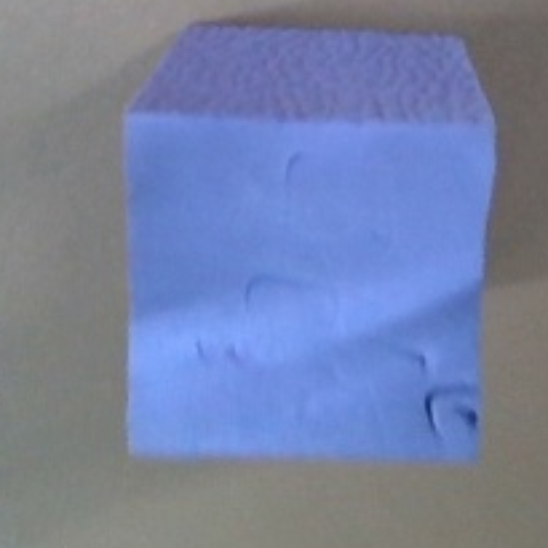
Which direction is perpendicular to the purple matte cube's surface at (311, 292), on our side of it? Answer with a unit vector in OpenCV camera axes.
(-0.07, 0.45, -0.89)

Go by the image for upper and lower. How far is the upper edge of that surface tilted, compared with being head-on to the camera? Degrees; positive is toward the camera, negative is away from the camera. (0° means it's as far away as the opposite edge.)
28

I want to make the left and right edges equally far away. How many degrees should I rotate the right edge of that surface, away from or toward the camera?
Turn it away from the camera by 2°.

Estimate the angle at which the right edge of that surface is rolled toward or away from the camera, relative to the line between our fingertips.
0°.

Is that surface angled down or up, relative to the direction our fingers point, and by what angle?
Down by 5°.

